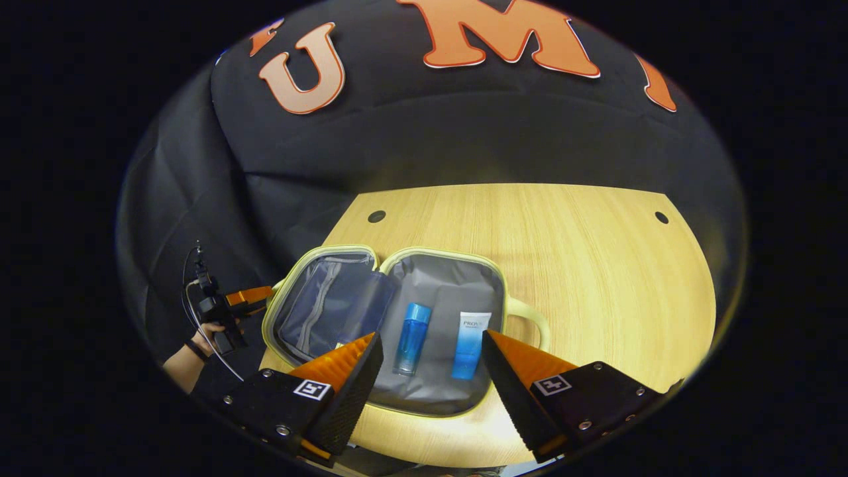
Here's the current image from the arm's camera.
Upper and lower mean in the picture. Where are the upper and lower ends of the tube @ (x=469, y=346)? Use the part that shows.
(x=474, y=311) and (x=462, y=380)
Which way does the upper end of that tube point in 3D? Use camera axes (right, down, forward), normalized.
[0.22, -0.70, 0.68]
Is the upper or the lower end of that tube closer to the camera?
Lower
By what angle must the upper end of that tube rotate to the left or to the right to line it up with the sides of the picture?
Turn it 10° left
